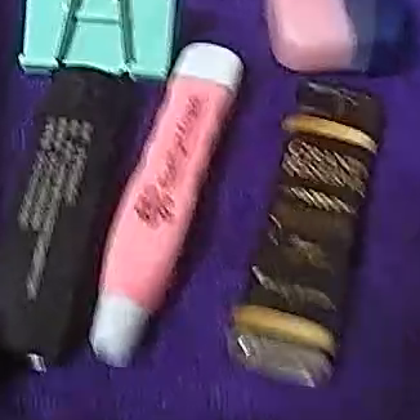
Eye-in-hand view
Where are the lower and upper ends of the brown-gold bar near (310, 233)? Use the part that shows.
(278, 380) and (339, 85)
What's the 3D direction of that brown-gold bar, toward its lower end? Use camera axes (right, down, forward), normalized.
(-0.24, 0.81, -0.53)
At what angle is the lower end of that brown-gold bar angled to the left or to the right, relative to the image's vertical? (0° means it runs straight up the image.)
left by 12°
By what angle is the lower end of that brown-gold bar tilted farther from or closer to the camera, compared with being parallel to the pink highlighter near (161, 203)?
closer by 2°
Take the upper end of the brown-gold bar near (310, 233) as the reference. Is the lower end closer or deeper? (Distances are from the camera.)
closer
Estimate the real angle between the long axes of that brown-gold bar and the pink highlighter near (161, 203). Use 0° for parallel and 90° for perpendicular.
2°
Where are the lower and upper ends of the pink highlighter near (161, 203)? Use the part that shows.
(106, 362) and (216, 45)
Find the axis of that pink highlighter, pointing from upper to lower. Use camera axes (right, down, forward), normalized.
(-0.26, 0.83, -0.50)
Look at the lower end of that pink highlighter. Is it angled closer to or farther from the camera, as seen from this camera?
closer
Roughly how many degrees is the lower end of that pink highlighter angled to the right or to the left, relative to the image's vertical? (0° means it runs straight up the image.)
left by 19°
